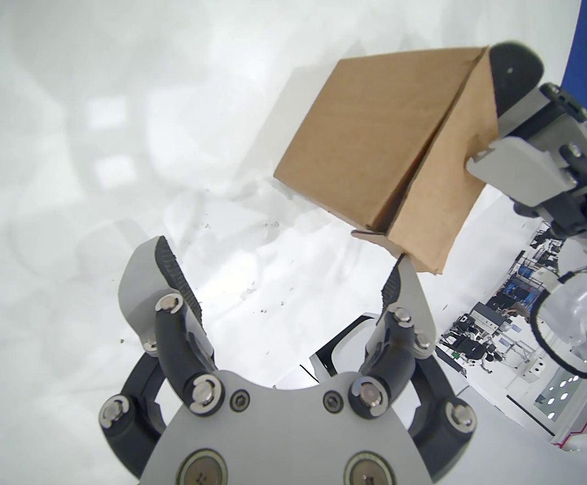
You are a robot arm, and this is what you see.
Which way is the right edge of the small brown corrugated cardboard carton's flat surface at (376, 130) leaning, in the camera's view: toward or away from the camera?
Toward.
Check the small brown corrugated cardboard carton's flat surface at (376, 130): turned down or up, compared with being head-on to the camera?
Up.
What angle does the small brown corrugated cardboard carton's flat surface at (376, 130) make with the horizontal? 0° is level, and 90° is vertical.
87 degrees.
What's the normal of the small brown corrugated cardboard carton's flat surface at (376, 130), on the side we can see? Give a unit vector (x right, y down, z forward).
x=-0.64, y=-0.24, z=-0.73
